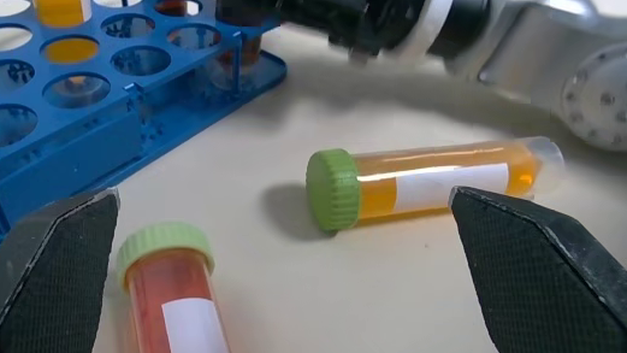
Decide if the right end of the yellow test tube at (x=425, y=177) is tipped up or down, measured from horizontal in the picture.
Up
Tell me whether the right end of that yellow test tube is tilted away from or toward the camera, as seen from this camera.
Away
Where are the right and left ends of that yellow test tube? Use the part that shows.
(x=562, y=154) and (x=308, y=197)
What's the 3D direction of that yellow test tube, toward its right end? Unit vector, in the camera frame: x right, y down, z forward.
x=0.92, y=-0.15, z=0.36
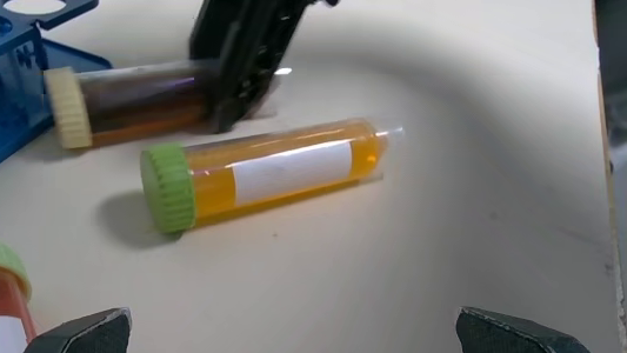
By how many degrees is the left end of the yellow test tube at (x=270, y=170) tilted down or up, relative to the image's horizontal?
14 degrees down
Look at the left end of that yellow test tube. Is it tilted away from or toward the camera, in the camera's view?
Toward
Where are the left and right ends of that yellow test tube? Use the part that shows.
(x=147, y=201) and (x=399, y=137)
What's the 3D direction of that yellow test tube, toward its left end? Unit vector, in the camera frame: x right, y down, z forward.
x=-0.83, y=0.21, z=-0.52
